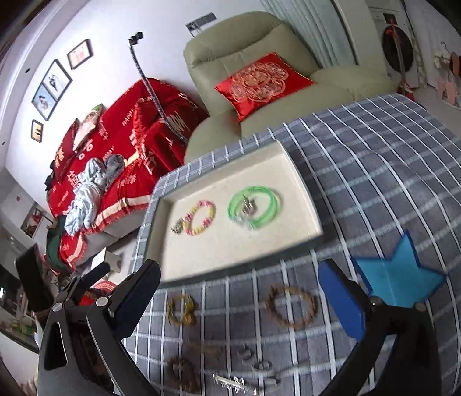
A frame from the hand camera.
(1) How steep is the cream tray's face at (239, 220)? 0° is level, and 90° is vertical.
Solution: 0°.
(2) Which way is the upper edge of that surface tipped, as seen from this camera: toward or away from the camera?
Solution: Away from the camera.
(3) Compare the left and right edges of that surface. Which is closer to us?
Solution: The right edge.
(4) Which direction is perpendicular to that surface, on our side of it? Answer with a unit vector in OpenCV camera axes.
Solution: (-0.47, -0.61, -0.64)
